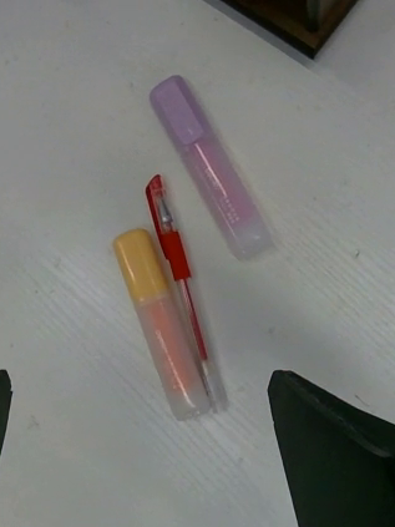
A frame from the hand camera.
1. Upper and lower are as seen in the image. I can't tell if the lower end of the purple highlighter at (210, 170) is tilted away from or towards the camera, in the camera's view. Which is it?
towards the camera
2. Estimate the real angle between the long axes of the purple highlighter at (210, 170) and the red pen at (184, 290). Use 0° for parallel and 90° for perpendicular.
11 degrees
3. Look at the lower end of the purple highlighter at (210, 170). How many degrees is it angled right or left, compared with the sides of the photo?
29 degrees right
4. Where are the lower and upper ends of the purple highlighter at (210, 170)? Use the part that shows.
(256, 254) and (161, 82)
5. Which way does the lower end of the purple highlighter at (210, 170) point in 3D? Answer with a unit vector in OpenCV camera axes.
(0.47, 0.88, -0.09)
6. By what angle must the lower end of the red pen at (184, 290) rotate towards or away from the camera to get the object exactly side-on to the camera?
turn it 4 degrees away from the camera
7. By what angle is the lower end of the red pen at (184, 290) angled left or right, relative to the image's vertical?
17 degrees right
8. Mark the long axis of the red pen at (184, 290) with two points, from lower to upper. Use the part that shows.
(218, 403) and (150, 176)
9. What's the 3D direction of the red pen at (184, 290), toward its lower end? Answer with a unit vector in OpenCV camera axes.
(0.29, 0.95, -0.10)
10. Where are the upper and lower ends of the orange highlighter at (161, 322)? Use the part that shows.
(129, 231) and (195, 415)
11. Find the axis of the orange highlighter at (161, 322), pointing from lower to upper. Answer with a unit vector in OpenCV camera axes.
(-0.34, -0.93, 0.09)
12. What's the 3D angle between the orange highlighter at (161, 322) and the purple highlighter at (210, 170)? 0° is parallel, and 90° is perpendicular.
8 degrees
